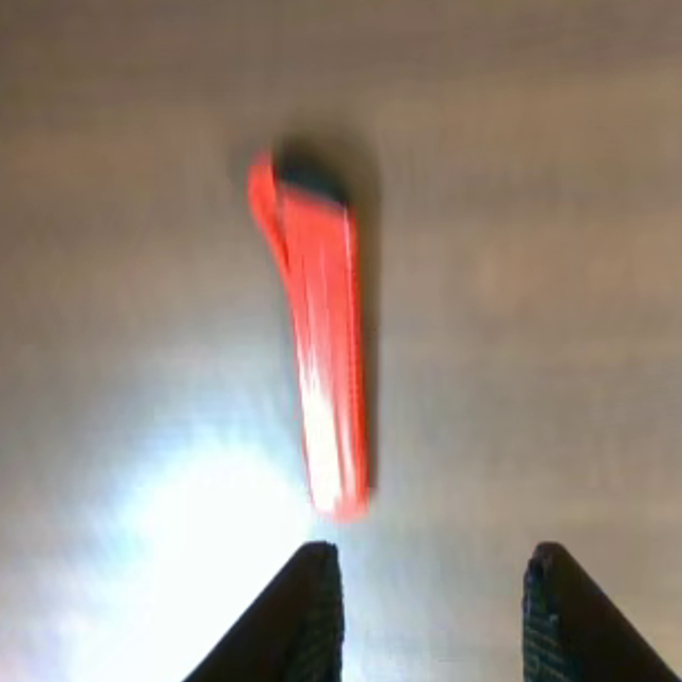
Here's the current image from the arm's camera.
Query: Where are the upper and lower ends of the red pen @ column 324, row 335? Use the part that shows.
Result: column 301, row 151 and column 348, row 519
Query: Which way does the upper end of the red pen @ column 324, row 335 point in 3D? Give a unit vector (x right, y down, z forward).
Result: [-0.10, -0.89, -0.44]
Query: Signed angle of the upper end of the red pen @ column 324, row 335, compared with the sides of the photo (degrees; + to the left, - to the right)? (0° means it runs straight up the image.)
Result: 7
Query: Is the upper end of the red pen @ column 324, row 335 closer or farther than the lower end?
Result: closer
